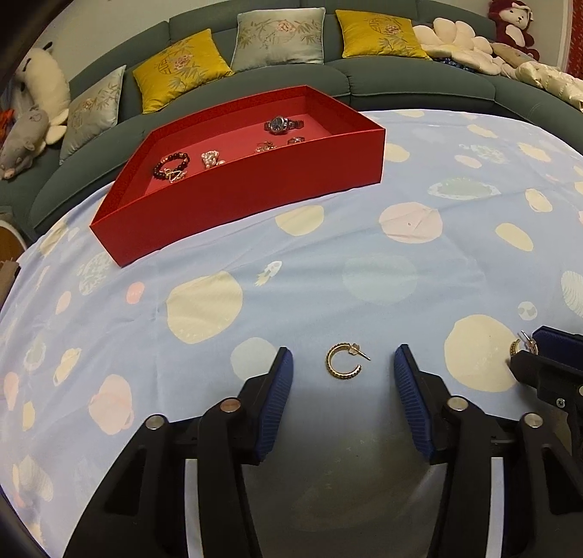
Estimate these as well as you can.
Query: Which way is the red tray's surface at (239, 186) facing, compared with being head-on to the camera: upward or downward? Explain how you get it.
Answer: Normal (right, down, forward): (0.25, 0.74, -0.62)
Result: down
